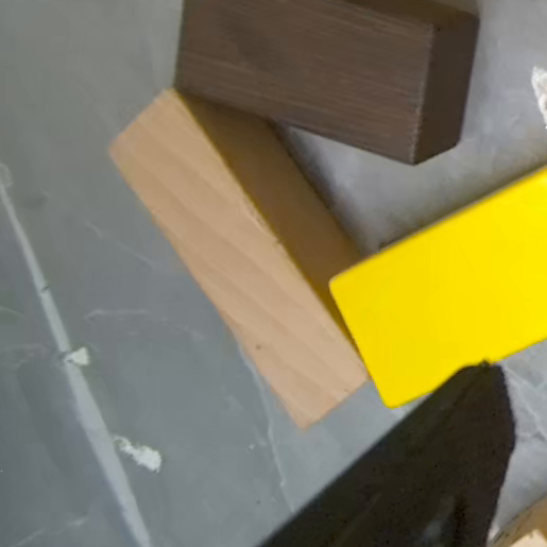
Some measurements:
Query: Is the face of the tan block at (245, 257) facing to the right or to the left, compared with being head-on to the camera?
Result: to the left
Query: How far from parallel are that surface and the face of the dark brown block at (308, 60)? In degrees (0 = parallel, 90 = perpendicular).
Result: 1°
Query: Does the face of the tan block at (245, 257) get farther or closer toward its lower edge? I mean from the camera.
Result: farther
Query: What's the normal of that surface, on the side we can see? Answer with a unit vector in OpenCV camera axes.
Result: (-0.68, 0.36, -0.64)
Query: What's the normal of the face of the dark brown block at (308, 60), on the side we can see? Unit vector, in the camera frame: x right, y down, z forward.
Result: (-0.67, 0.35, -0.65)
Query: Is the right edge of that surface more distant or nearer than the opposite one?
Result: nearer
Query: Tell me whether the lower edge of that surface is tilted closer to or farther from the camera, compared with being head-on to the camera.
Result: farther from the camera
